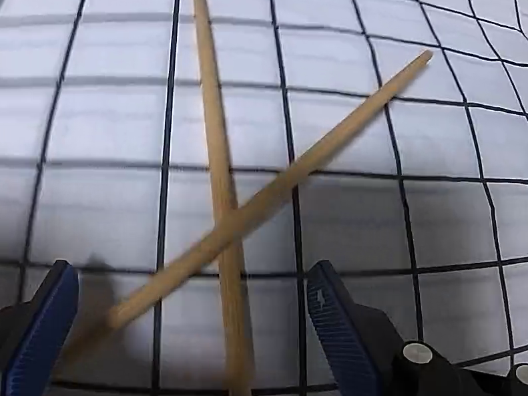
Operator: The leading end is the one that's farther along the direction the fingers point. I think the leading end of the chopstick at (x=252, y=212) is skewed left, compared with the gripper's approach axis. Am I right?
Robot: no
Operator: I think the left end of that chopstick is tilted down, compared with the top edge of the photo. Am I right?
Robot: yes
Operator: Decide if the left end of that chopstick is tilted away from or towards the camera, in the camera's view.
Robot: towards the camera
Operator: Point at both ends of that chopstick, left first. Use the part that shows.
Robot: (x=61, y=359) and (x=431, y=52)
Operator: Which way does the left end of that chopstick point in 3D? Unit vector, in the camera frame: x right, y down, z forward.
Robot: [-0.70, 0.58, -0.41]
